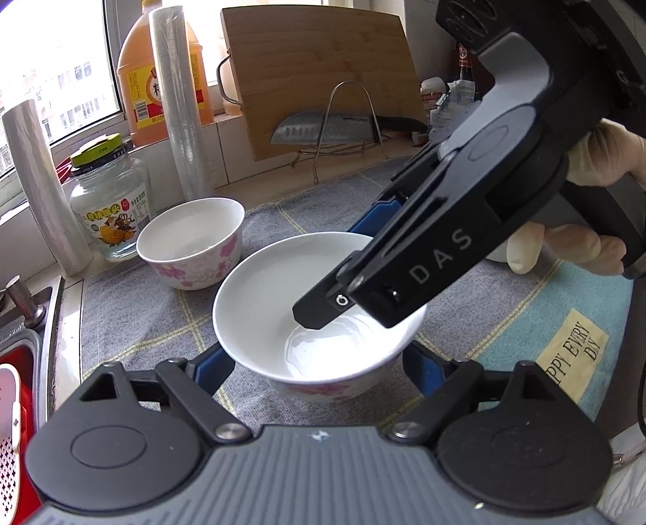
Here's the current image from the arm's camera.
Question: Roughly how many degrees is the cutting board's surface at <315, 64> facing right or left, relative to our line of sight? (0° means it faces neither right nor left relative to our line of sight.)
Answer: 30 degrees right

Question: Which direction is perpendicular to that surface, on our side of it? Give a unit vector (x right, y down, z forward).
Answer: [0.50, 0.22, -0.84]

